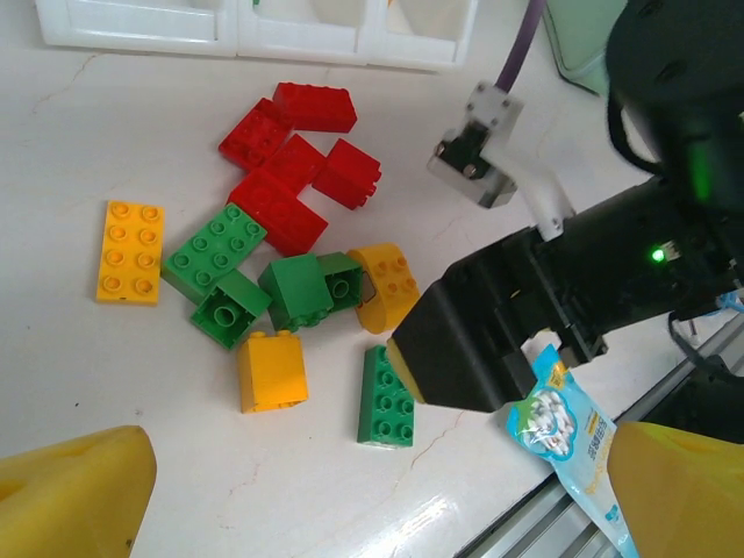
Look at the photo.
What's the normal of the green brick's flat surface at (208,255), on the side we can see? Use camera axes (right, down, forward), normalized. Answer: [0.46, -0.35, -0.82]
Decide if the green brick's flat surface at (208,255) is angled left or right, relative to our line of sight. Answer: right
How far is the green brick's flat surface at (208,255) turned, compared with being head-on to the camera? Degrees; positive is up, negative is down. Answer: 24
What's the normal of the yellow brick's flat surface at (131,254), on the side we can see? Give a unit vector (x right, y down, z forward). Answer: [0.46, -0.36, -0.81]
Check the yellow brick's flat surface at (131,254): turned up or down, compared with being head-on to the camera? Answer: up
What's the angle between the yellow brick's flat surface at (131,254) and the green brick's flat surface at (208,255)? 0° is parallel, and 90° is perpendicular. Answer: 1°
